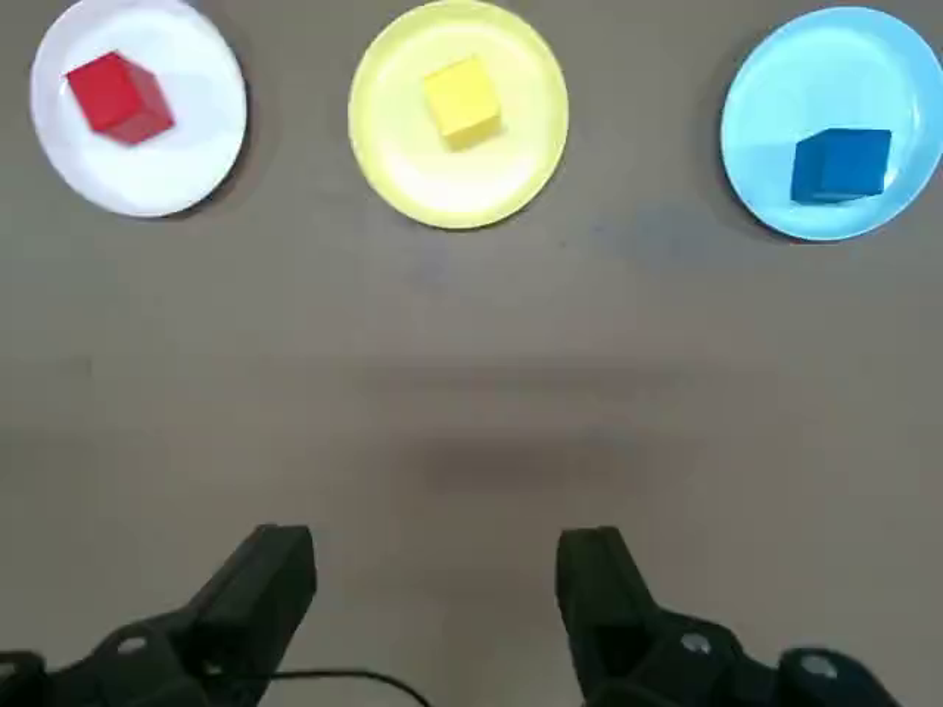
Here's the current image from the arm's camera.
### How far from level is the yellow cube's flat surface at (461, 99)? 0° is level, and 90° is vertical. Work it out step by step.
Normal (right, down, forward): [-0.05, 0.13, -0.99]
Up: [-0.02, 0.15, -0.99]
Result: 2 deg

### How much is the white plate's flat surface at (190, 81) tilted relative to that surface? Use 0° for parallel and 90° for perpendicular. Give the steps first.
Normal (right, down, forward): [-0.04, 0.10, -0.99]
Other normal: [-0.05, 0.13, -0.99]
Result: 2 deg

